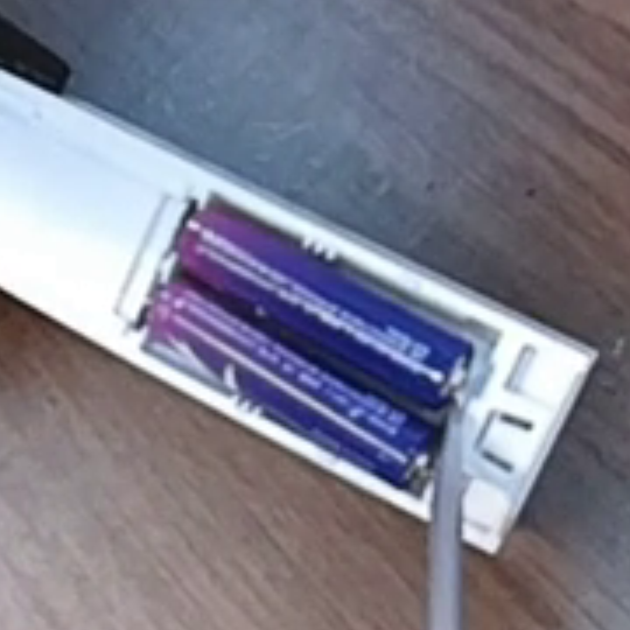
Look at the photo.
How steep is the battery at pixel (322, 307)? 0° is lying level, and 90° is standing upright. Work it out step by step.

Ends: left (184, 226); right (459, 387)
Axis, right to left (right, down, forward): (-0.83, -0.48, 0.29)
Up: (-0.26, -0.26, -0.93)
Result: 4°.

